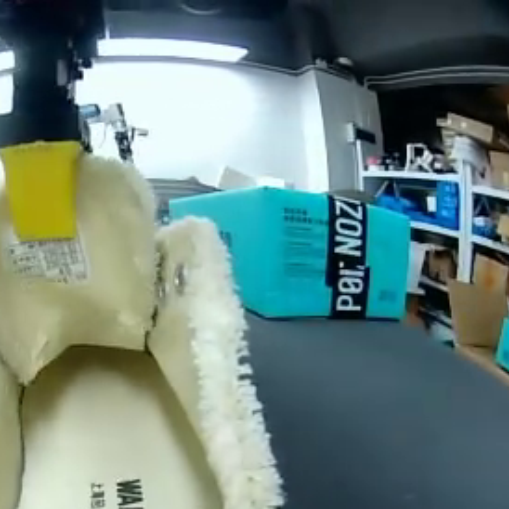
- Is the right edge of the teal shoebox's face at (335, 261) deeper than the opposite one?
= yes
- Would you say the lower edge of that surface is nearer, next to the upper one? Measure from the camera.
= no
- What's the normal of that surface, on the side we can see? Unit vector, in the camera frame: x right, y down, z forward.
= x=0.46, y=0.11, z=-0.88
